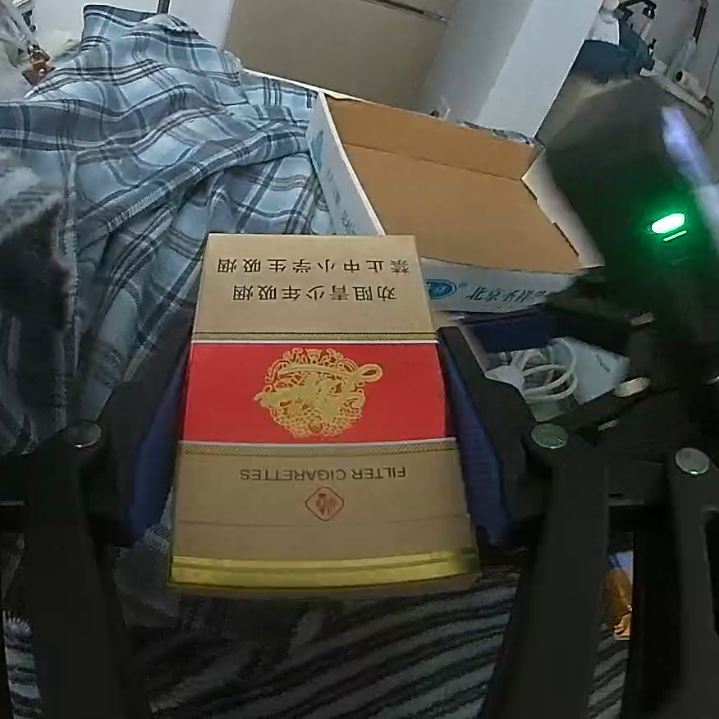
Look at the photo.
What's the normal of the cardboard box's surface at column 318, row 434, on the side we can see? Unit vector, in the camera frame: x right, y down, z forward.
x=0.09, y=-0.47, z=-0.88
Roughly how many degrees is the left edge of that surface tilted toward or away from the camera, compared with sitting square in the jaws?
toward by 1 degree
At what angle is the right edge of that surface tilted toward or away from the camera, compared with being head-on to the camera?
away by 2 degrees
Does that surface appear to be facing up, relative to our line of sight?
yes
